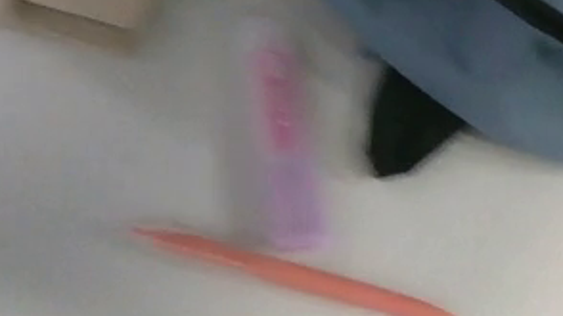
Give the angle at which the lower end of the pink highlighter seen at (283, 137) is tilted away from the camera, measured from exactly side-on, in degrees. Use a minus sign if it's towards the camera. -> -29
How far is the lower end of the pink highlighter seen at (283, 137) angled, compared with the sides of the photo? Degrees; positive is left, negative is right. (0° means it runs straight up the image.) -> -6
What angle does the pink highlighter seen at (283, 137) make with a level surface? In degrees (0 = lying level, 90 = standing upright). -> 6°
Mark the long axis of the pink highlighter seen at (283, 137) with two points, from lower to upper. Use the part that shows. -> (295, 250) and (269, 20)
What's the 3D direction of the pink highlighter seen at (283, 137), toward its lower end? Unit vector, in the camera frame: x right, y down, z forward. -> [0.07, 0.89, -0.45]
